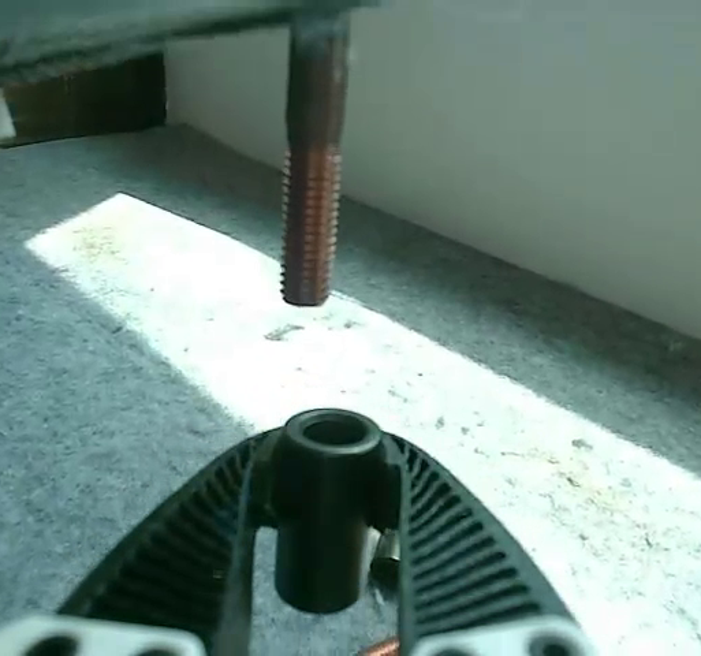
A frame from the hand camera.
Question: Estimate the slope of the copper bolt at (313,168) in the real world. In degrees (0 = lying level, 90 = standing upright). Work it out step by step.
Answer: Ends: upper (322,13); lower (306,305)
Axis, lower to upper (right, down, forward): x=0.09, y=-0.85, z=-0.52
Up: x=0.10, y=-0.84, z=-0.54
Result: 88°

